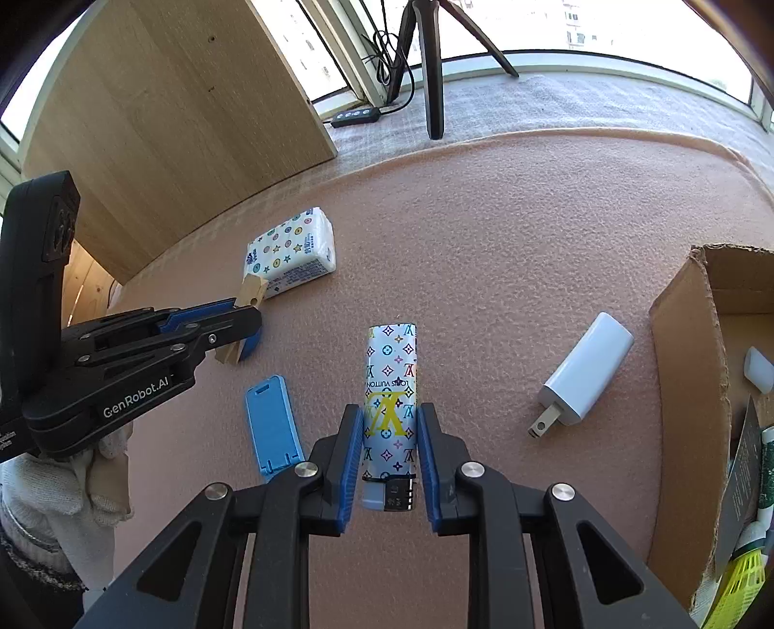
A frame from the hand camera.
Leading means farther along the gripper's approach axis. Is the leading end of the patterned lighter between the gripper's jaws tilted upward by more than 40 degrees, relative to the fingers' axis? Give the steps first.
Ends: upper [387, 323]; lower [391, 510]
Axis, lower to upper (right, down, forward): x=-0.02, y=-0.91, z=0.42
Fingers: x=0.00, y=-0.18, z=0.98
Result: yes
